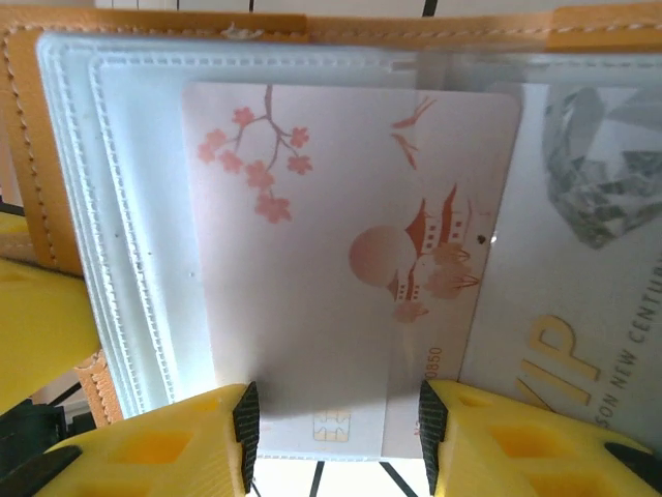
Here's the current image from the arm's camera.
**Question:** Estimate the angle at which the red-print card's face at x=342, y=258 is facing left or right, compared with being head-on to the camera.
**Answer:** Left by 4°

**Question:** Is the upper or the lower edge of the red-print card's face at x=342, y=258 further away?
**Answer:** Lower

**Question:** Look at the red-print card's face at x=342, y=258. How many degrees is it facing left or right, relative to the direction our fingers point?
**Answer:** Left by 5°

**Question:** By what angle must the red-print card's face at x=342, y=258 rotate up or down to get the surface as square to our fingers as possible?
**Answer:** Turn it down by 1°

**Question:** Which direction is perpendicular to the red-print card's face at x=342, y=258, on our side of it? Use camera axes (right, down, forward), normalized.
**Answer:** [-0.09, 0.42, -0.91]

